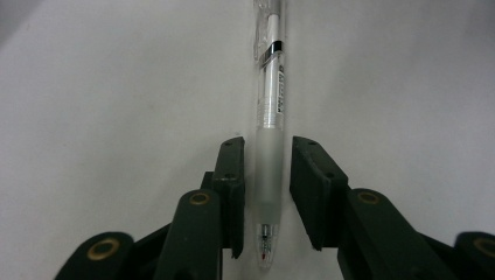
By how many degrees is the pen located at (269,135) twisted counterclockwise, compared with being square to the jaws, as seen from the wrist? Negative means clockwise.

-3

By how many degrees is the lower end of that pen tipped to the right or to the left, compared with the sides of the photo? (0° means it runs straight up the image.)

1° left

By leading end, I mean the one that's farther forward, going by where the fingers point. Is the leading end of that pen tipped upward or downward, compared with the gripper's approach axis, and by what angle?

59° up

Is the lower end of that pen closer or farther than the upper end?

closer

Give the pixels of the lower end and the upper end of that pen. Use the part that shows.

(266,267) and (271,0)

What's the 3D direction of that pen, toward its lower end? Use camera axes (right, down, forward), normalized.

x=-0.04, y=0.97, z=-0.23

